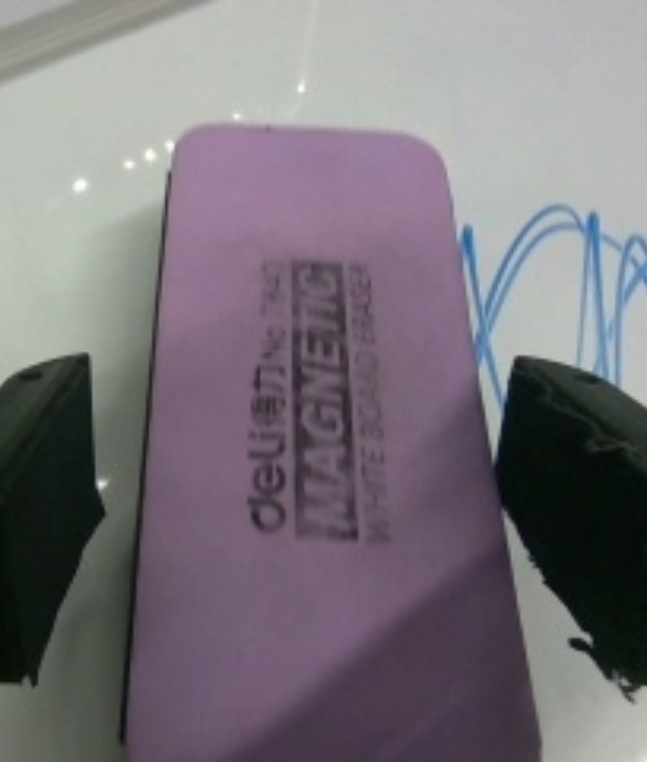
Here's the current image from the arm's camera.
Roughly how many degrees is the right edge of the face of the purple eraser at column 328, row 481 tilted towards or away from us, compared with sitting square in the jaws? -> 4 deg away
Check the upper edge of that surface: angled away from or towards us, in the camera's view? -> Away
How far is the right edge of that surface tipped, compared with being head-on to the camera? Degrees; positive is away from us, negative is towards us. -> 11
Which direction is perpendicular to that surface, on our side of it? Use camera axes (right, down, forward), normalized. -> x=0.18, y=-0.42, z=-0.89
